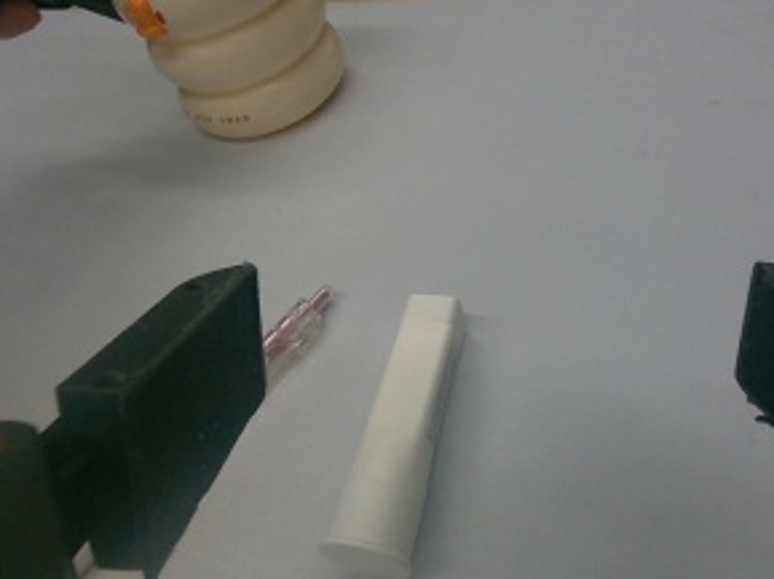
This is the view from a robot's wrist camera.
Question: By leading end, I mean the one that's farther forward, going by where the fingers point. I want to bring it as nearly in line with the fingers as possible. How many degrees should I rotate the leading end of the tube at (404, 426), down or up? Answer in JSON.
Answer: {"turn": "down", "degrees": 31}

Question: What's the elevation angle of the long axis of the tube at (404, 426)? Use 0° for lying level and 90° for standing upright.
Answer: 2 degrees.

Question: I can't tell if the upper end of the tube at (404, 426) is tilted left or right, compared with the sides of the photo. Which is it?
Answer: Right.

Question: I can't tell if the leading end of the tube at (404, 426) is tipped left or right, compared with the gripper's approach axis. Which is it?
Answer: Right.

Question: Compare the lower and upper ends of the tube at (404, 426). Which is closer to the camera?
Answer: Lower.

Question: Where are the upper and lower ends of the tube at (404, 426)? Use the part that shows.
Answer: (443, 294) and (360, 576)

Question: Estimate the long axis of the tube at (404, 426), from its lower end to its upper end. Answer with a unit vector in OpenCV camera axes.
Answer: x=0.29, y=-0.76, z=0.59

